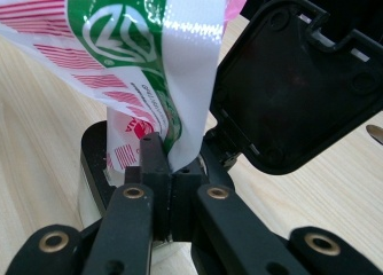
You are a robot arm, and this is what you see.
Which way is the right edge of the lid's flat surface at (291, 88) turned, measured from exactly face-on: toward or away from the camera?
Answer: toward
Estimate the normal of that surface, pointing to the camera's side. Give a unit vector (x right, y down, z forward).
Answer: (-0.70, 0.06, -0.71)
